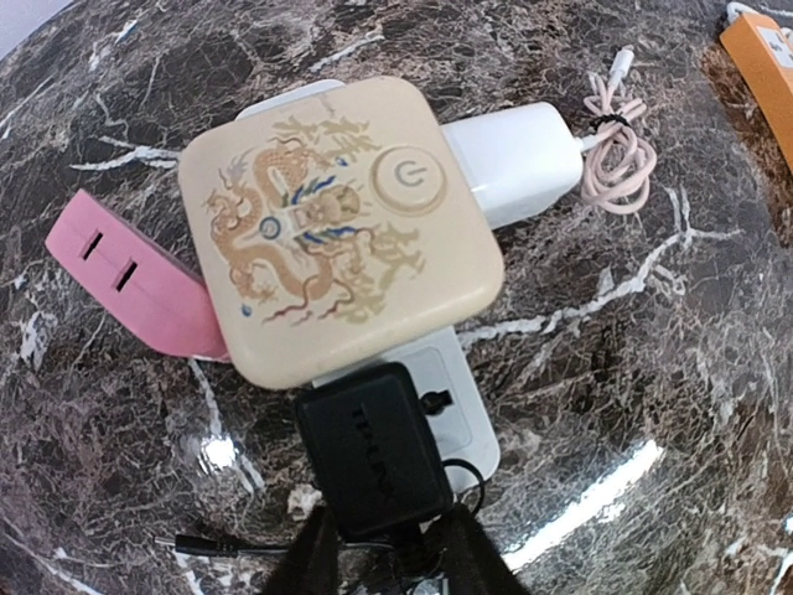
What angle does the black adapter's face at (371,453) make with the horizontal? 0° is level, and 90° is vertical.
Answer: 2°
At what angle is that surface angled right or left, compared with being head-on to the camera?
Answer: 0°
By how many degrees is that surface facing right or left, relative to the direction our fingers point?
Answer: right by 3°
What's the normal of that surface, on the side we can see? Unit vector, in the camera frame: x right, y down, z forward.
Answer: [0.05, -0.15, -0.99]
